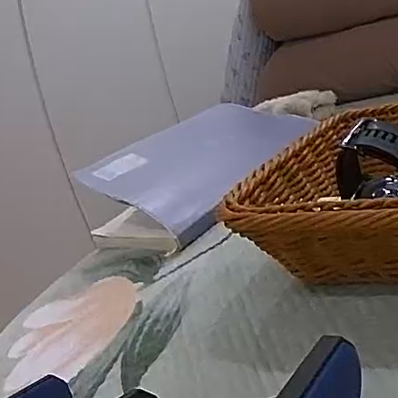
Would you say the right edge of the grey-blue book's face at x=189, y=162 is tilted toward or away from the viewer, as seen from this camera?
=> toward the viewer
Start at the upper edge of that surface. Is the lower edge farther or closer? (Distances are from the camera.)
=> closer
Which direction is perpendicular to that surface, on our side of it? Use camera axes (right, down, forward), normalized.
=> x=-0.12, y=-0.86, z=-0.49
